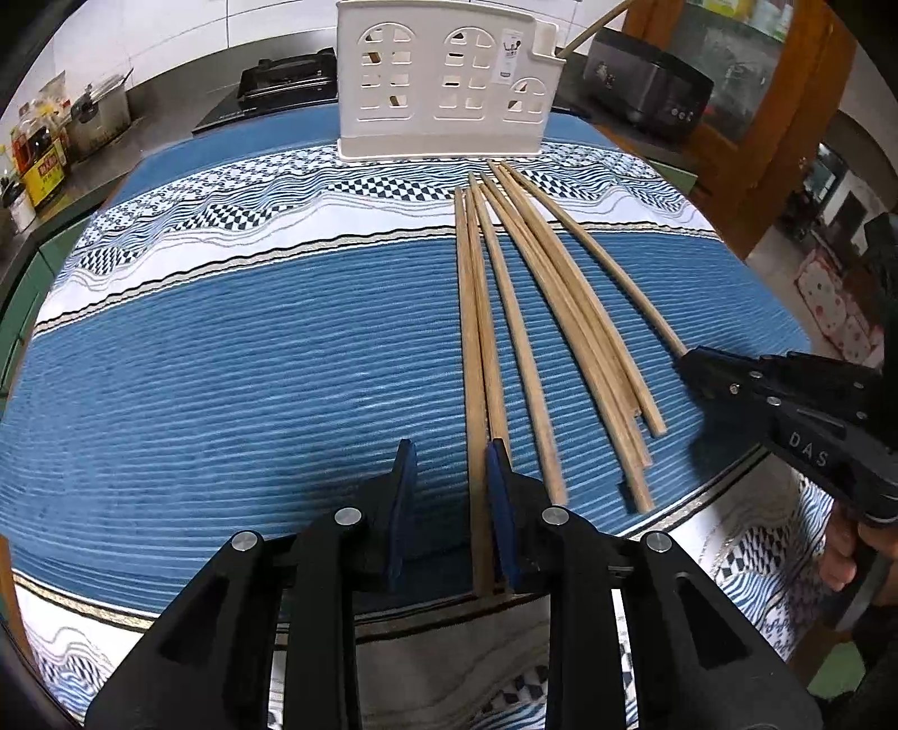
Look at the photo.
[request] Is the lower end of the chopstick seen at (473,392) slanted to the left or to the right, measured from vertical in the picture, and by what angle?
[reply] right by 4°
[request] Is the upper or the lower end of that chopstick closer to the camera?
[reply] lower
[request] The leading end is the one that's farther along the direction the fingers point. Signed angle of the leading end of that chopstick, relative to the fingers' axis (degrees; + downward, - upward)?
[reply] -44
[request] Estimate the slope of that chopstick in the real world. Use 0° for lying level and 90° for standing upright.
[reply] 1°
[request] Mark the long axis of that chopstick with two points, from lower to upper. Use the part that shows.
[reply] (484,596) and (458,187)
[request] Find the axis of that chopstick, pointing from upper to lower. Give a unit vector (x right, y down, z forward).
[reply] (0.02, 0.86, -0.51)
